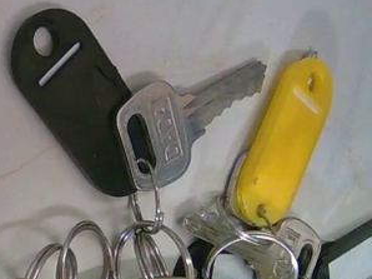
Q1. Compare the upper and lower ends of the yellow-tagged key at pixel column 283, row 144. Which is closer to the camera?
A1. The lower end.

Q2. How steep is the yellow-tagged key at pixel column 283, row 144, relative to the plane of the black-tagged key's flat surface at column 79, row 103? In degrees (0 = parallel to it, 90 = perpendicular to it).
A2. 3 deg.

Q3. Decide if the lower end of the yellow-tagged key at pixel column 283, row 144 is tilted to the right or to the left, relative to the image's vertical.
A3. To the left.

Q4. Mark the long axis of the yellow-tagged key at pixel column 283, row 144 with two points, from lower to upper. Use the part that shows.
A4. column 250, row 223 and column 318, row 59

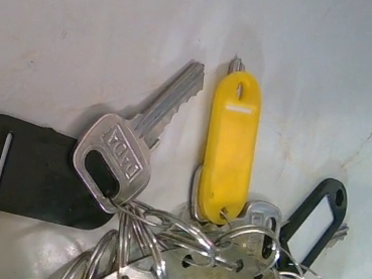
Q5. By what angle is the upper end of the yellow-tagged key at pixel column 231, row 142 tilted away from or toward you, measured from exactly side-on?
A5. Away from me by 1 deg.

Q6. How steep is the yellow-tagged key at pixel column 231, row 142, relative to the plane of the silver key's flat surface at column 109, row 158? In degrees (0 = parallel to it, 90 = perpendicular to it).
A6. 10 deg.

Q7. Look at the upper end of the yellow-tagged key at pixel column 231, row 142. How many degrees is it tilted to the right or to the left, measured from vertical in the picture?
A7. To the right by 8 deg.

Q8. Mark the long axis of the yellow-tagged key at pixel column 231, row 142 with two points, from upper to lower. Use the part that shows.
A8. column 244, row 58 and column 219, row 224

